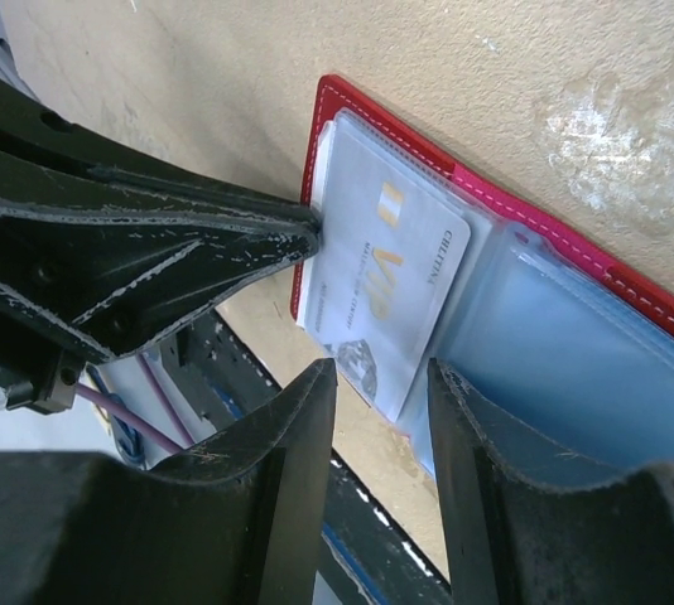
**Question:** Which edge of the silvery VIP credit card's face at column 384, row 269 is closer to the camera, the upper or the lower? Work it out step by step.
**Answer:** Normal (right, down, forward): [-0.79, 0.33, -0.51]
Result: the upper edge

